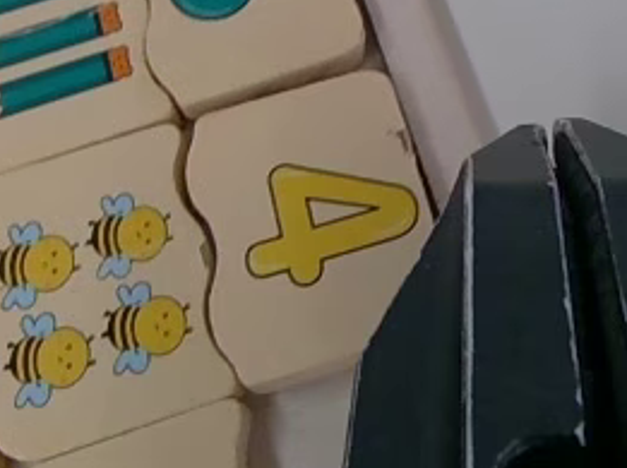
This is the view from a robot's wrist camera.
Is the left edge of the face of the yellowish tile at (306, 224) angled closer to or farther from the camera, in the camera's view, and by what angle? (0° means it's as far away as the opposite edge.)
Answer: Farther from the camera by 10 degrees.
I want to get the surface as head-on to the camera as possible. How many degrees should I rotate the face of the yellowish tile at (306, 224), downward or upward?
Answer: Turn it downward by 18 degrees.
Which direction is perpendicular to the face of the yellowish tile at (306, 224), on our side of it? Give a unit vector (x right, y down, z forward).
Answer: x=-0.15, y=-0.29, z=-0.95
